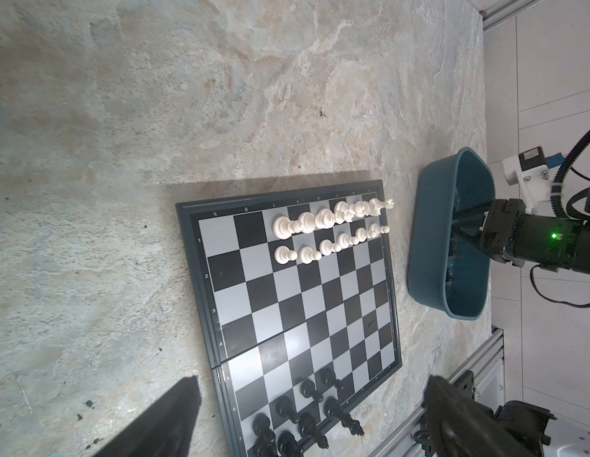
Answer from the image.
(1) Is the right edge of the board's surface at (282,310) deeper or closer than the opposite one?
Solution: Deeper.
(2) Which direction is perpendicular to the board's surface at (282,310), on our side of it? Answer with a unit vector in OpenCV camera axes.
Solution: [0.56, -0.03, -0.83]
